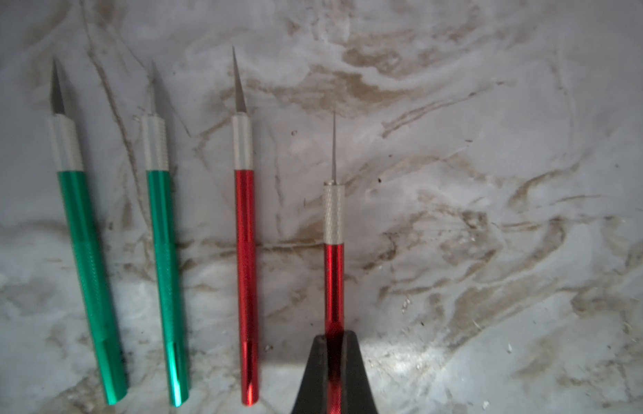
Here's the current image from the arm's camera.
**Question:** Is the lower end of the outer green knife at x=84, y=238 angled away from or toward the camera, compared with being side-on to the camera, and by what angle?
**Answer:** Away from the camera by 3 degrees.

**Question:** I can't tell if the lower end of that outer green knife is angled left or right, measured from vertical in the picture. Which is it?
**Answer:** Right.

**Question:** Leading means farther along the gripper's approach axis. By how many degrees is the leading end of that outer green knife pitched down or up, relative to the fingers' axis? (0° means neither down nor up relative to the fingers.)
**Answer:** Up by 68 degrees.

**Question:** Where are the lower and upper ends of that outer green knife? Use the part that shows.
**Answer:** x=118, y=401 and x=46, y=58

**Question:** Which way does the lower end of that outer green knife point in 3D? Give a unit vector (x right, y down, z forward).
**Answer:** [0.12, 0.99, 0.06]

